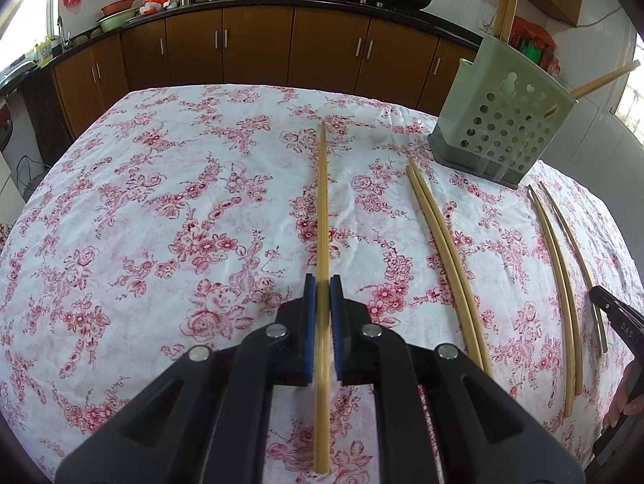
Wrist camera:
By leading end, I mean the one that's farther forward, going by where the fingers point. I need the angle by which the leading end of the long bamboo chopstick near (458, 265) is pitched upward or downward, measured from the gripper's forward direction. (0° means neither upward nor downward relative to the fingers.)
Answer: up by 37 deg
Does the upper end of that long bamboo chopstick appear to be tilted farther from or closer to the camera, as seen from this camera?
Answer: farther
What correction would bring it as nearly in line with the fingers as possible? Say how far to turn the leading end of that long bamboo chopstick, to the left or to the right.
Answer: turn it right by 6 deg
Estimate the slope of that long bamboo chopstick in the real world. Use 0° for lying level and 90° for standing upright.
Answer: 0 deg
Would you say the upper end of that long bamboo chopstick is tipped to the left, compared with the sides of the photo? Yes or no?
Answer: yes
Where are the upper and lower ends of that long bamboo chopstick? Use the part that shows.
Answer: (410, 159) and (489, 377)
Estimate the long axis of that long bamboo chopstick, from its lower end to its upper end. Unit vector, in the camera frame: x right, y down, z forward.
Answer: (-0.09, -0.83, 0.55)
